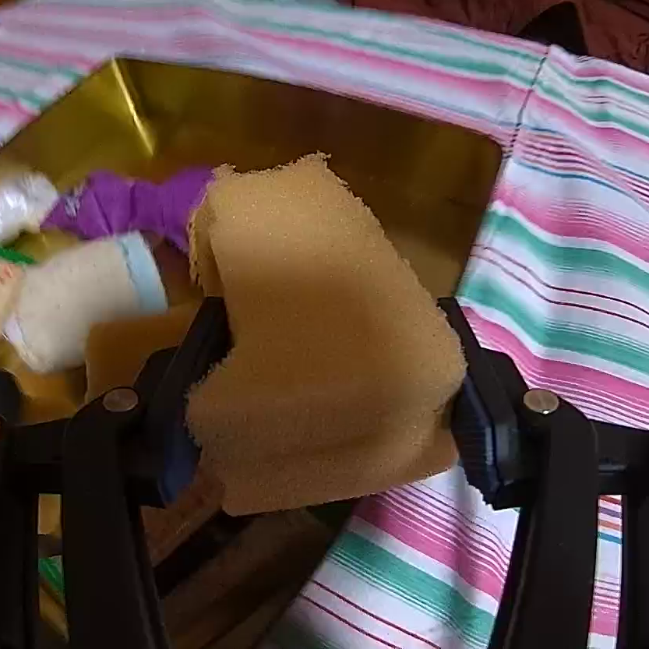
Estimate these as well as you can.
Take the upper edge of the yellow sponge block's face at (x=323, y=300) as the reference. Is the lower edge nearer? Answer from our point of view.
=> yes
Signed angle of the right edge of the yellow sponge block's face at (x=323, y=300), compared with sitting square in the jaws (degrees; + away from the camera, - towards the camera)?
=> 4
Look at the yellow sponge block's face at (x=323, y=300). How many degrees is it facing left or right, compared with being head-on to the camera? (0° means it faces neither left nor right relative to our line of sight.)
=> right by 5 degrees
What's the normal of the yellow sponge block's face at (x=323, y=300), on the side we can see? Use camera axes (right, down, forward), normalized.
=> (0.07, -0.57, -0.82)
